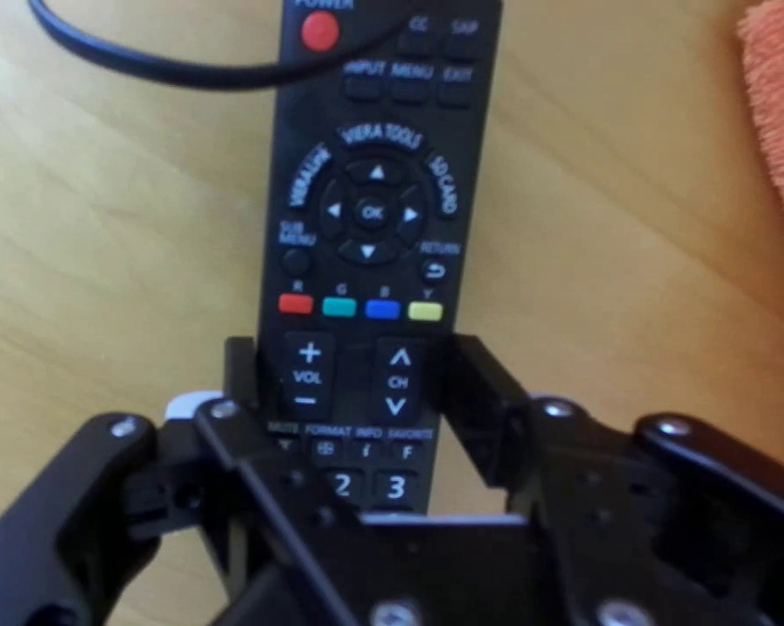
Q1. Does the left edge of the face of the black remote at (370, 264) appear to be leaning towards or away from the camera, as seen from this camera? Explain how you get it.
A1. Normal (right, down, forward): x=0.22, y=0.21, z=-0.95
Result: Towards the camera.

